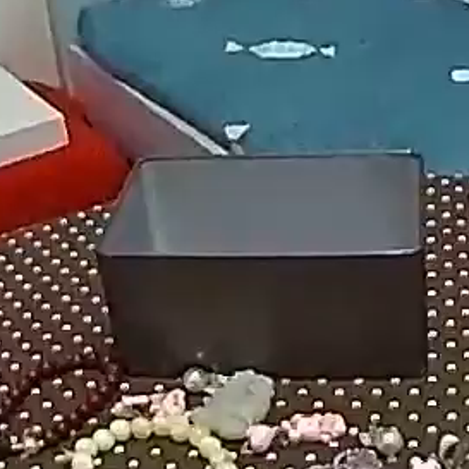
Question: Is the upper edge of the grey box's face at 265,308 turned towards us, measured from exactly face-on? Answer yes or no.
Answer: yes

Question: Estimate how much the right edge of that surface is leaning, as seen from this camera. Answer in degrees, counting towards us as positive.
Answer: 9

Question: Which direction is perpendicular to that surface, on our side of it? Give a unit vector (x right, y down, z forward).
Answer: [-0.15, 0.52, -0.84]

